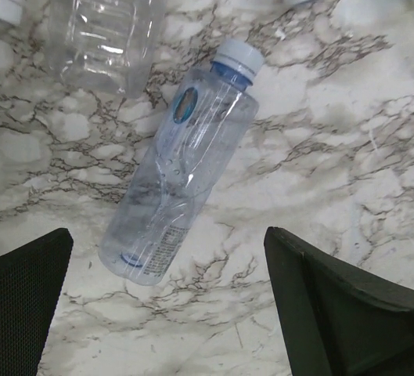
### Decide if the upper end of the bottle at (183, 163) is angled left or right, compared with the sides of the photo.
right

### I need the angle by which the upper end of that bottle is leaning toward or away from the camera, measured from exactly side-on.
toward the camera by 1 deg

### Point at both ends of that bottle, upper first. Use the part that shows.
(249, 45) and (120, 276)

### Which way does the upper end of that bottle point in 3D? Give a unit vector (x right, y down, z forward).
[0.49, -0.87, -0.05]

